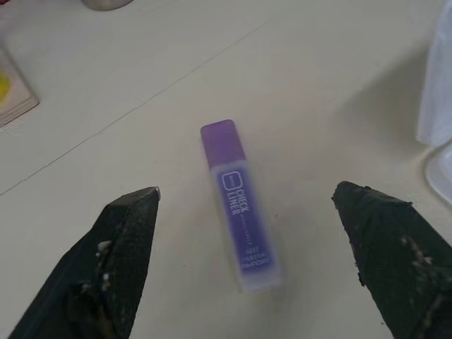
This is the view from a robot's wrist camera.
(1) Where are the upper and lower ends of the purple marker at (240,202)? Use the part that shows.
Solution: (216,122) and (265,288)
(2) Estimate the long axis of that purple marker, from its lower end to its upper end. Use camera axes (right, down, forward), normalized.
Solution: (-0.25, -0.86, 0.44)
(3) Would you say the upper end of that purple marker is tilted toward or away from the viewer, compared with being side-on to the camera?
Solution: Away.
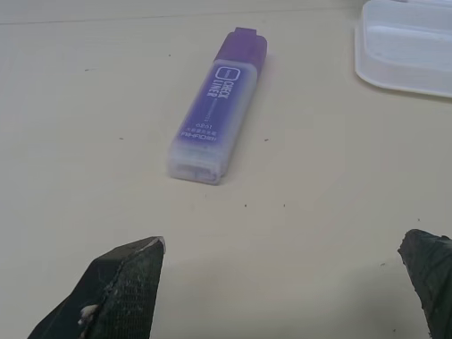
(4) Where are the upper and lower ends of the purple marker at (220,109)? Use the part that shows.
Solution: (252,28) and (190,184)
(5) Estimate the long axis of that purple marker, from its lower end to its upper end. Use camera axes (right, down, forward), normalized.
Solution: (0.24, -0.71, 0.66)
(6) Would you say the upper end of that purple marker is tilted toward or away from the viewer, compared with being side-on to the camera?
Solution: Away.
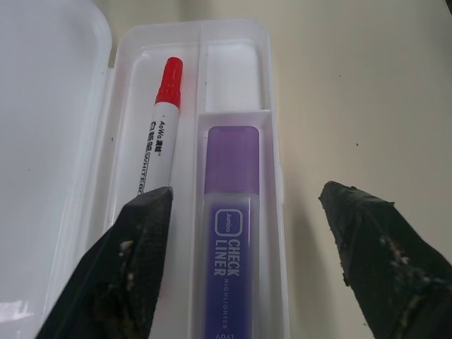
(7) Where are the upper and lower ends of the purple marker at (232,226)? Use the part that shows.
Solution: (232,126) and (231,338)
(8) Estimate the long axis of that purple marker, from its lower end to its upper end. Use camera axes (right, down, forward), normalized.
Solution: (0.01, -0.94, 0.34)
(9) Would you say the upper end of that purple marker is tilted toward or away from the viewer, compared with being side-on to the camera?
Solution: Away.
